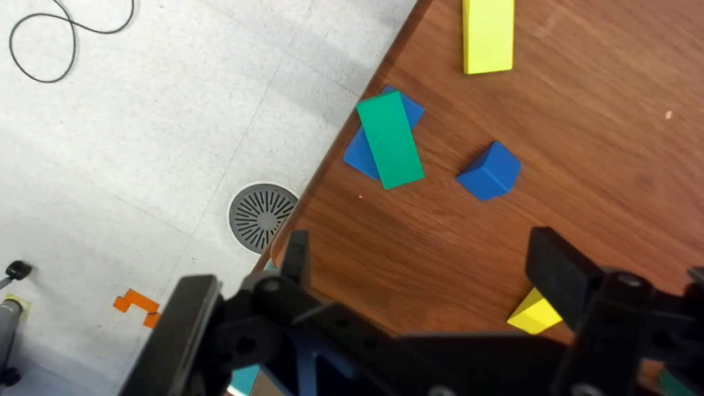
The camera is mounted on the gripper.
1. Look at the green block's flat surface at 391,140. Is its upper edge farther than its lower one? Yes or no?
No
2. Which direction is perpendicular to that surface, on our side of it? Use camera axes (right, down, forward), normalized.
[-0.05, 0.35, -0.93]
